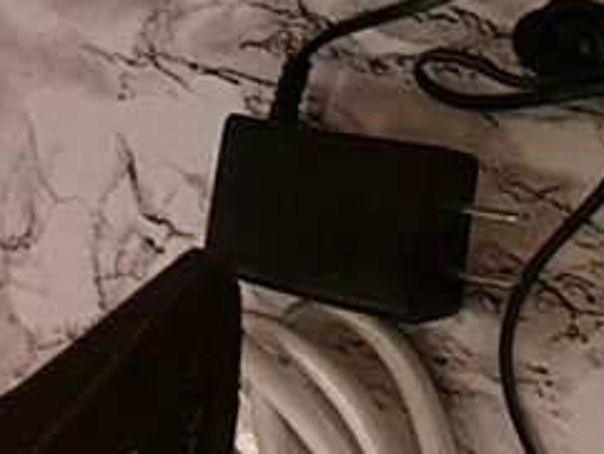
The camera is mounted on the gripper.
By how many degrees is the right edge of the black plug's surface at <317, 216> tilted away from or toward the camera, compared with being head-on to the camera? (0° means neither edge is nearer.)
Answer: 29° toward
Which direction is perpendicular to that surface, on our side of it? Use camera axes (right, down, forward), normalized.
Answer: [-0.51, -0.06, -0.86]
